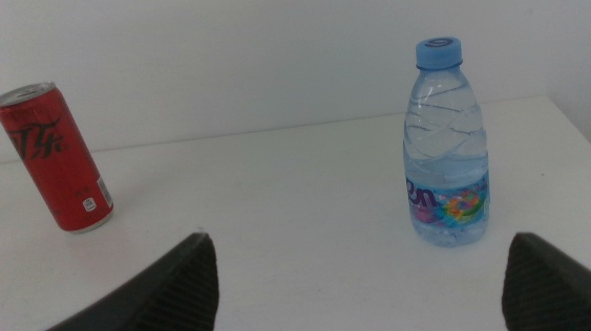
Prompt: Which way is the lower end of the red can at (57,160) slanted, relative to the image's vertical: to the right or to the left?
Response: Right

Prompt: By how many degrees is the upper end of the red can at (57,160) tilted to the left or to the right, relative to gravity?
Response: Left by 2°

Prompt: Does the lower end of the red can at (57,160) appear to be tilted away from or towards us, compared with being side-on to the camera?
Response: Away

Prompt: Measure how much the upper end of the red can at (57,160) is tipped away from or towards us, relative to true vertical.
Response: Away by 4°

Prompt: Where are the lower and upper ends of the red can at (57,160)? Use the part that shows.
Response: (93,228) and (20,87)

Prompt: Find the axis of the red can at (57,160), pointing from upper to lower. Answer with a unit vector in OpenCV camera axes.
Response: x=0.25, y=0.86, z=0.44

